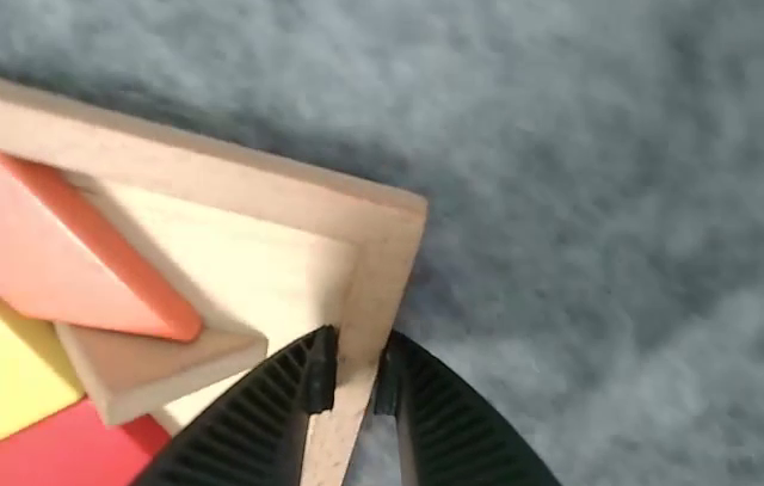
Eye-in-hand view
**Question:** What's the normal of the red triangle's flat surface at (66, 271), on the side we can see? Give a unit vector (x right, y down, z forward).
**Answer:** [0.04, 0.47, -0.88]

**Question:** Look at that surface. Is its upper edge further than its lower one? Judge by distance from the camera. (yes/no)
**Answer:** No

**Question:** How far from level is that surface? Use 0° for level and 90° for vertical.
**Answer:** 5 degrees

